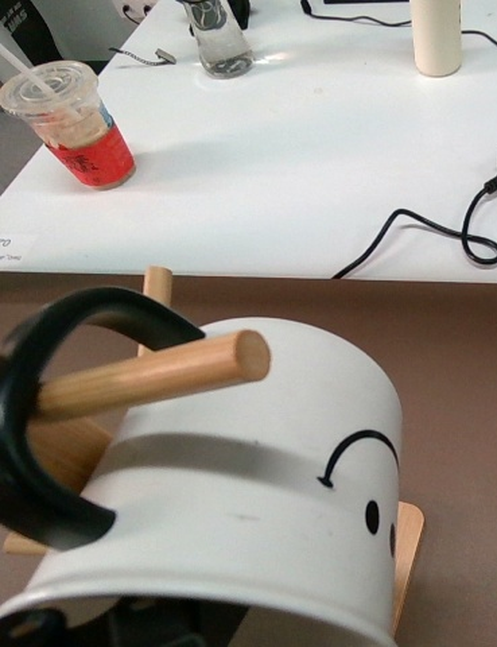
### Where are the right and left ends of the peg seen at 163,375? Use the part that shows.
269,350 and 34,406

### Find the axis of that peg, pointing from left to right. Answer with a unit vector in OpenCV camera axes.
(0.72, -0.21, -0.66)

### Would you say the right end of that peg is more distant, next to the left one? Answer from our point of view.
no

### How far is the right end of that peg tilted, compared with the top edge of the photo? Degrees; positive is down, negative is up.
-13

